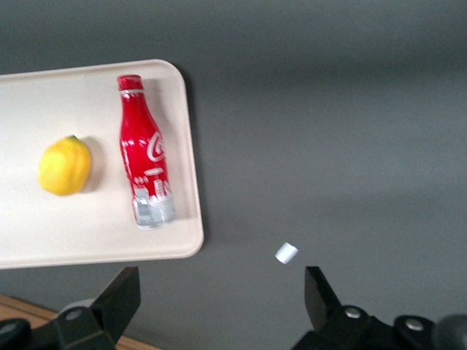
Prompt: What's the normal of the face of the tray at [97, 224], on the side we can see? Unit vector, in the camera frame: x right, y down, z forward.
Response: (-0.04, 0.20, -0.98)

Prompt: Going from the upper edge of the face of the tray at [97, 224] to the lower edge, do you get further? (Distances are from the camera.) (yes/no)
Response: yes

